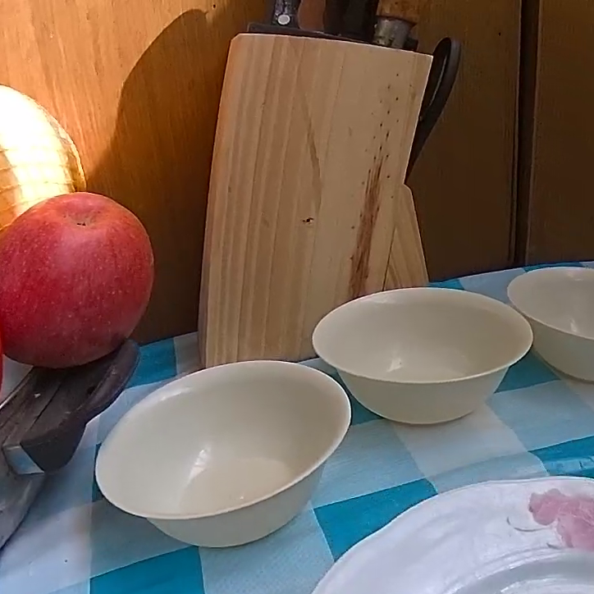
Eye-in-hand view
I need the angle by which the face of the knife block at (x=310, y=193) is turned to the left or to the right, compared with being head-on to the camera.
to the right by 11 degrees
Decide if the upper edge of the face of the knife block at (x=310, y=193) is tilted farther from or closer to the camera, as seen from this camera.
closer to the camera
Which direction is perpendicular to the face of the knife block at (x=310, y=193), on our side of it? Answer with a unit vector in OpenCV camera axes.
[0.18, 0.35, -0.92]
